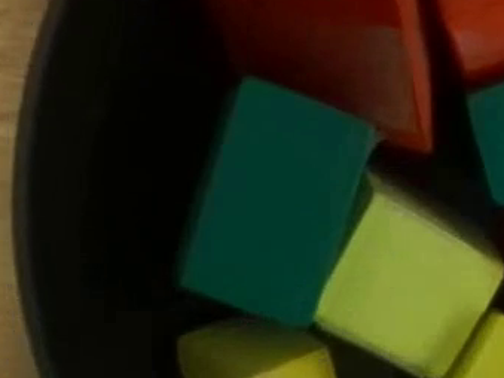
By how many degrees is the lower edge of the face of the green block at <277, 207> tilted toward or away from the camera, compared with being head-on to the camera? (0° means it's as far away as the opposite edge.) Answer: 5° away from the camera
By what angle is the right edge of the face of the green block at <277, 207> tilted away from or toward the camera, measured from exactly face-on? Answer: 8° away from the camera
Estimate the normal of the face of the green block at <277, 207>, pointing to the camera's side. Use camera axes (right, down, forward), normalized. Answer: (0.11, 0.07, -0.99)
